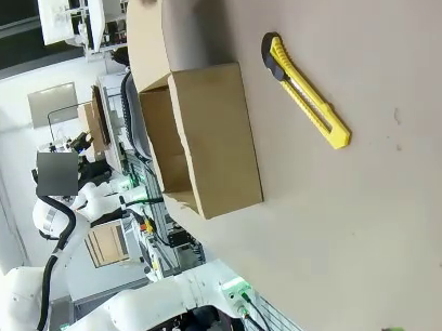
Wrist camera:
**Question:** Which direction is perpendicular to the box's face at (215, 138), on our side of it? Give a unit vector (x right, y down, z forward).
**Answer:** (0.36, 0.08, -0.93)

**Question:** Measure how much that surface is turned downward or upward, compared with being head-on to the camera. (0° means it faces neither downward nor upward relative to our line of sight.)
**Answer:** 1 deg downward

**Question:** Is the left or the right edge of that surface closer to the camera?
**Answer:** the left edge

